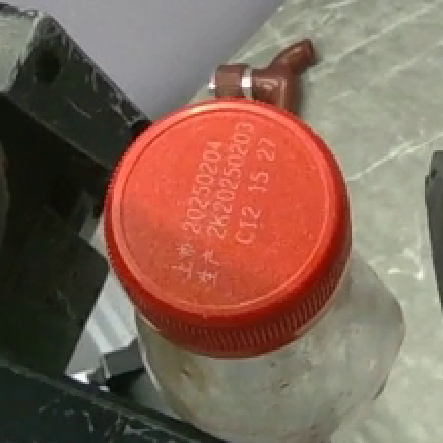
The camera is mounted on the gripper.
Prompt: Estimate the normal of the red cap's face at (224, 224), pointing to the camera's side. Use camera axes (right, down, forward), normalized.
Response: [-0.19, -0.32, -0.93]

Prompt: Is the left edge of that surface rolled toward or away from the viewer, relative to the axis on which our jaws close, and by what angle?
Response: 9 degrees away.

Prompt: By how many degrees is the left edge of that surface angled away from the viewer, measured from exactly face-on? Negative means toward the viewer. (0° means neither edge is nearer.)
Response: 12

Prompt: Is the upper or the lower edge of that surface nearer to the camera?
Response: Lower.

